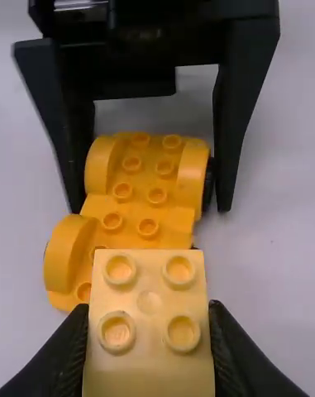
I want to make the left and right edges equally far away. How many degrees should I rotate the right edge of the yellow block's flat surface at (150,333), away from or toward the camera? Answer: 0 degrees
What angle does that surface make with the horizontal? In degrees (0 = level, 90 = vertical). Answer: 7 degrees
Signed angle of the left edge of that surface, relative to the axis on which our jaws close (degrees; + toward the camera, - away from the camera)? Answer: 0
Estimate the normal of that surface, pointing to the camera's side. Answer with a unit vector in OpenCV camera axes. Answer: x=0.02, y=-0.51, z=-0.86
